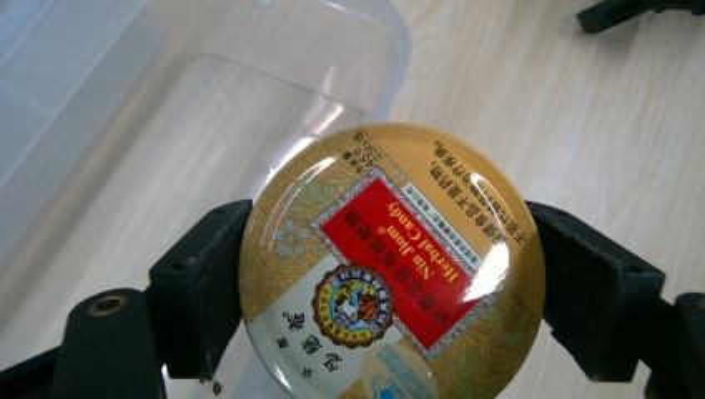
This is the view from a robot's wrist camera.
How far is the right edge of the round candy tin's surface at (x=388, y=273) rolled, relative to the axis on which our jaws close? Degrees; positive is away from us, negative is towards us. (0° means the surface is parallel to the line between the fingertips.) 0
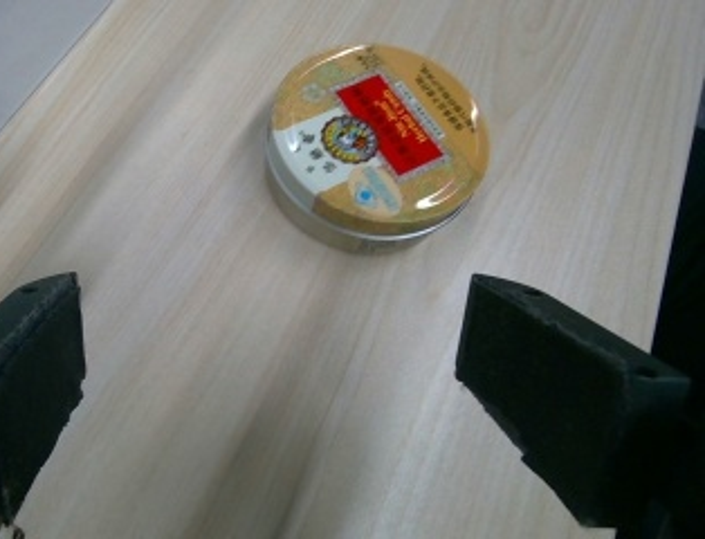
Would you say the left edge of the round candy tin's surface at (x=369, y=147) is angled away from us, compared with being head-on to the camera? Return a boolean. False
